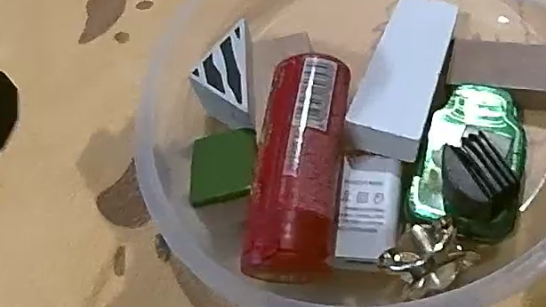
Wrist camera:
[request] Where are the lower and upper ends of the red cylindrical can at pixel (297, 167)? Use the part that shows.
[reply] (282, 282) and (318, 53)
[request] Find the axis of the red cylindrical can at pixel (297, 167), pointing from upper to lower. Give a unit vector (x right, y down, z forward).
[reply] x=-0.17, y=0.91, z=-0.39
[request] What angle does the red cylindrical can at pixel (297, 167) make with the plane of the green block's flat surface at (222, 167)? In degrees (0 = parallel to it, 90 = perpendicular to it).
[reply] 21°
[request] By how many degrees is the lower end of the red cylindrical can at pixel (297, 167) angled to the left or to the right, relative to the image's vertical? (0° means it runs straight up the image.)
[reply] 9° left
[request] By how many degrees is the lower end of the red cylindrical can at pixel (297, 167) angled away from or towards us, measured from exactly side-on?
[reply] 23° towards
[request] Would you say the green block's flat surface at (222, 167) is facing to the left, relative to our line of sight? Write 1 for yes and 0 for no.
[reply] 1
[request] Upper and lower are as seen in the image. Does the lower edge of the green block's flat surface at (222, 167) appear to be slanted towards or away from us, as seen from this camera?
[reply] Towards
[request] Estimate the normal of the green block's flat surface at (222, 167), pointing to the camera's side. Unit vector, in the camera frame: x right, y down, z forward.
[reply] x=-0.21, y=-0.73, z=-0.65
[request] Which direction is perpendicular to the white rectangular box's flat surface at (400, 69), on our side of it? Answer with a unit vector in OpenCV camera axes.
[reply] x=-0.13, y=-0.60, z=-0.79
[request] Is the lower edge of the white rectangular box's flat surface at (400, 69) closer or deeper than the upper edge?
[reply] Closer
